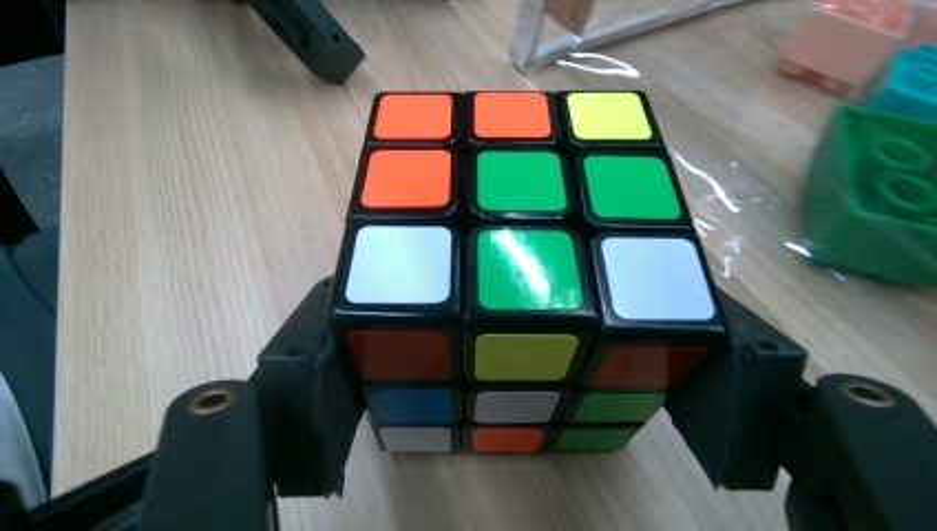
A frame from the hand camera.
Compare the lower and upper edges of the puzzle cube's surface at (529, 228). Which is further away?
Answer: Upper
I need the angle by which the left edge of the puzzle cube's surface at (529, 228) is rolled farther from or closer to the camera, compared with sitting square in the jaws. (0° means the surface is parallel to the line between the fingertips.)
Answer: 0°
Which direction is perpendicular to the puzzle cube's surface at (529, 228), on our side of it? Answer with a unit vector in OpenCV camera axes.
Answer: [0.00, -0.57, -0.82]
